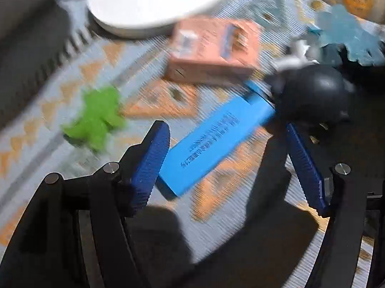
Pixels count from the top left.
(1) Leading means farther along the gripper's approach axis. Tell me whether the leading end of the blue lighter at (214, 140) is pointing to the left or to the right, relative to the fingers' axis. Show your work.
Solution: Ends: right (264, 95); left (163, 182)
Axis, left to right (right, down, forward): x=0.76, y=-0.64, z=0.07
Fingers: x=0.13, y=-0.58, z=0.81
Result: right
